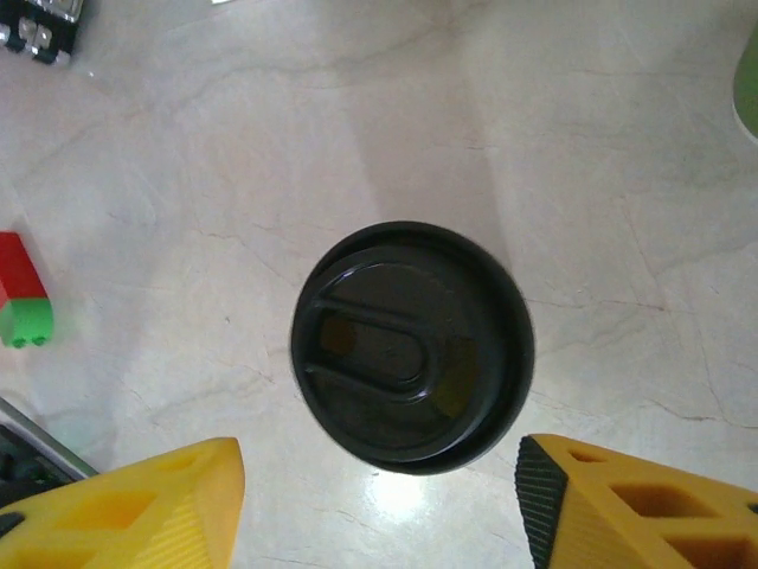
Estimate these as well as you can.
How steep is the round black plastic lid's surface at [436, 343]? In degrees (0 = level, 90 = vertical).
2 degrees
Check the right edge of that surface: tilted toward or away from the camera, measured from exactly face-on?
toward
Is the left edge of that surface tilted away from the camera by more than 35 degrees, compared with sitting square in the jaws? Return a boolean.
false
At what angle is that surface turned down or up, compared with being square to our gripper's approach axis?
24 degrees up
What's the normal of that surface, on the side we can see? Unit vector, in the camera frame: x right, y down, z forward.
[-0.38, 0.04, -0.92]
